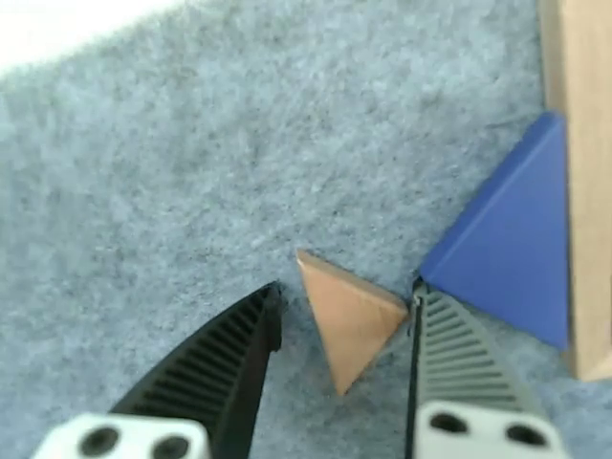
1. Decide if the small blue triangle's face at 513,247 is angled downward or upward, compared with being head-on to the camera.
Down.
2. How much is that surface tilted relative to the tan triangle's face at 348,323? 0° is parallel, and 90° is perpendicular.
1 degree.
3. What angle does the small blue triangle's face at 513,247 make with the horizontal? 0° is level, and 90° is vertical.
2 degrees.
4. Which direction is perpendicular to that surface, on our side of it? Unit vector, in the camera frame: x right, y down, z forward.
[-0.03, 0.42, -0.91]
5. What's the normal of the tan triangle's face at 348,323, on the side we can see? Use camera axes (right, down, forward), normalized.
[-0.05, 0.43, -0.90]
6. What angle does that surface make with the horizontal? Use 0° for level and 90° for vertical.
3 degrees.
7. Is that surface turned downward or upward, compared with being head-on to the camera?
Down.
